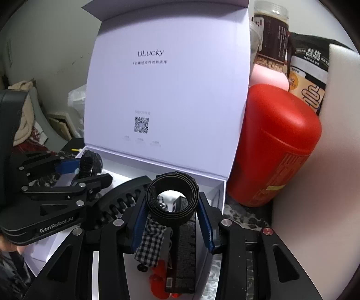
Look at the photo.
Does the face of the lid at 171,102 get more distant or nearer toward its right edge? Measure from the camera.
nearer
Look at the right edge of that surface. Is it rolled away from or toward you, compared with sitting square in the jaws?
toward me
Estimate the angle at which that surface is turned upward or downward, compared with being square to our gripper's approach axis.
downward by 4°
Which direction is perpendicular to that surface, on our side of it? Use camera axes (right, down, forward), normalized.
[-0.25, 0.26, -0.93]
